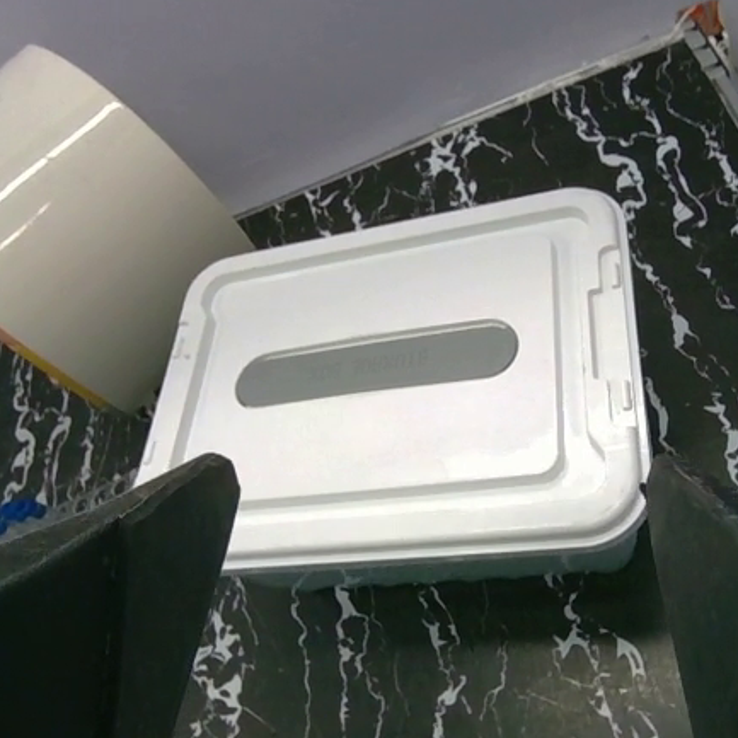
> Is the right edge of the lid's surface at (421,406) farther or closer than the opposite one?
closer
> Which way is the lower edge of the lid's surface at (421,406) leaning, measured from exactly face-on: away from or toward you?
toward me
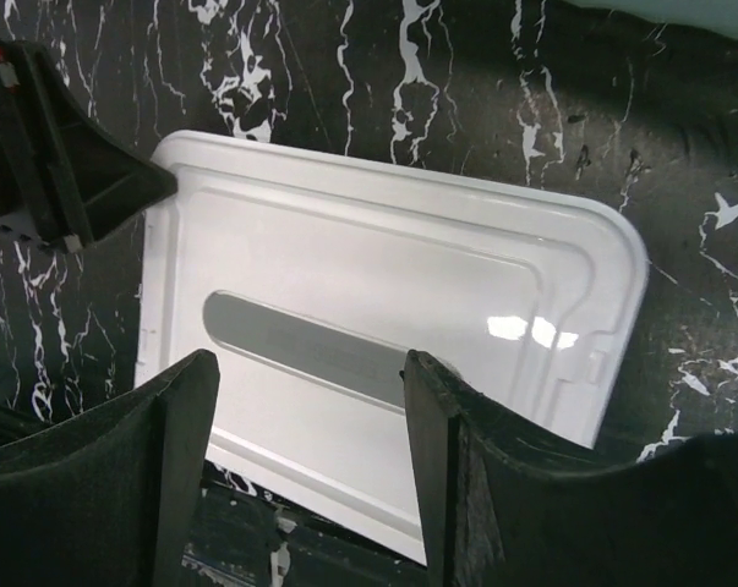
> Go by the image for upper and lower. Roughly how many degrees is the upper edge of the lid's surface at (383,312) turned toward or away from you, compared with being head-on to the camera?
13° toward me
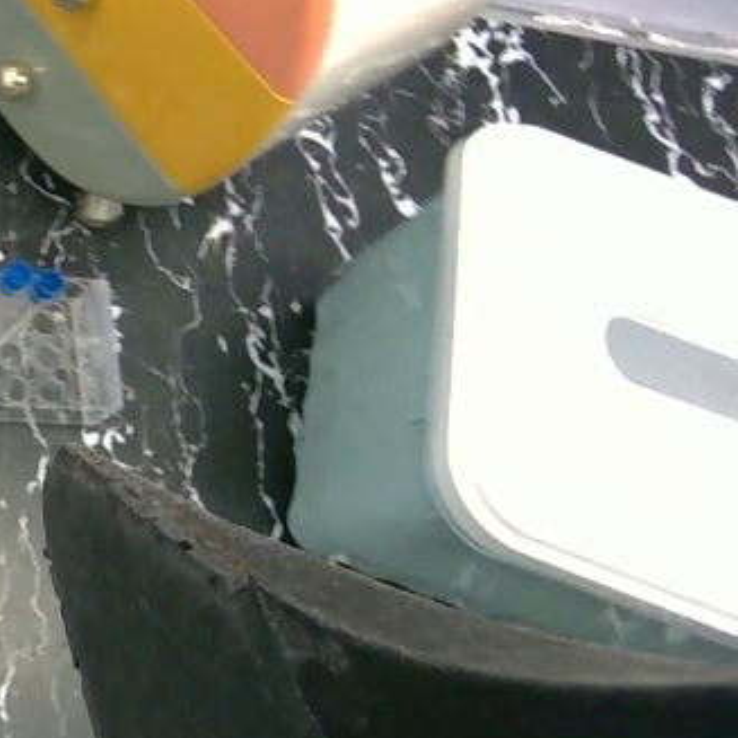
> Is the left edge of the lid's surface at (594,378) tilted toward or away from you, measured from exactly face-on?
toward me
